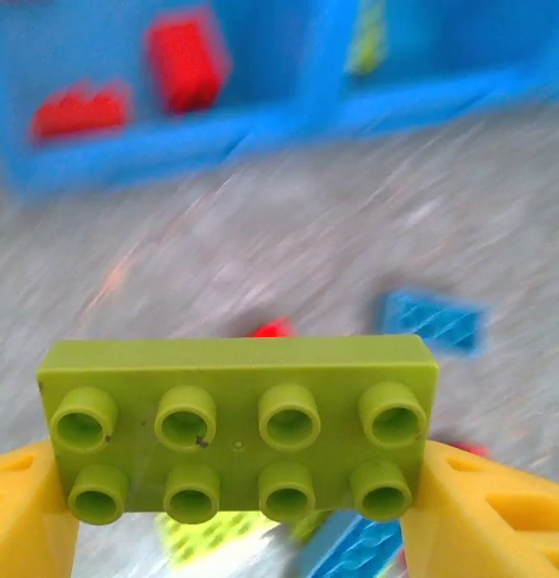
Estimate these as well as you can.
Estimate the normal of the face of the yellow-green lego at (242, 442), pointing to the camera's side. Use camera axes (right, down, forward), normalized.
x=0.07, y=0.33, z=-0.94

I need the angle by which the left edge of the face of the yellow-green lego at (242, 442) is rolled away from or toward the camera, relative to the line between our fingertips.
0°

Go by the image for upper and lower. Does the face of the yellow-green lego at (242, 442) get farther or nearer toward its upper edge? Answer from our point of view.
Nearer

